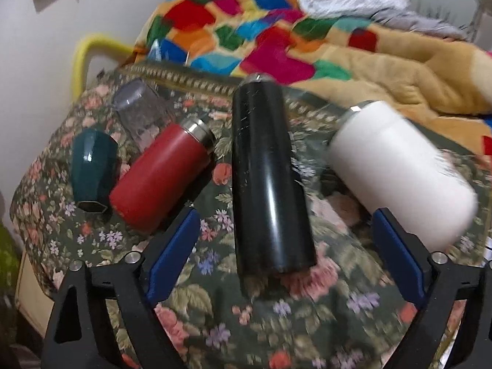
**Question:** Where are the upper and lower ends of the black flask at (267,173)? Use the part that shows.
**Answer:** (256,73) and (279,273)

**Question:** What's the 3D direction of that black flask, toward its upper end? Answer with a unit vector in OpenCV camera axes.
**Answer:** x=-0.05, y=-0.89, z=0.45

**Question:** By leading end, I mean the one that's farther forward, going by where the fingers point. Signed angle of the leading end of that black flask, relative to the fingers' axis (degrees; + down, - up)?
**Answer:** -41

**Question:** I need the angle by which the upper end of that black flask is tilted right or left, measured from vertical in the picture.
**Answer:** 7° left

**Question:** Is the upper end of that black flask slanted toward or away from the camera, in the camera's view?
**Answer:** away

